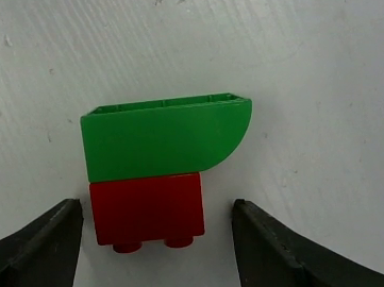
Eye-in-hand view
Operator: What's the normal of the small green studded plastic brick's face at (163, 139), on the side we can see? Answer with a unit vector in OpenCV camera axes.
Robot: [0.09, 0.25, -0.96]
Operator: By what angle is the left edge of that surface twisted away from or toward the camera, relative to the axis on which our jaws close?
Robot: toward the camera by 1°
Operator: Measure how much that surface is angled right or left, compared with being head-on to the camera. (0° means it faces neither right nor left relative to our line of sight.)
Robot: right by 1°
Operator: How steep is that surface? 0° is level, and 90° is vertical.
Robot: 4°
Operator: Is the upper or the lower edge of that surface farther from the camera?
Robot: the lower edge
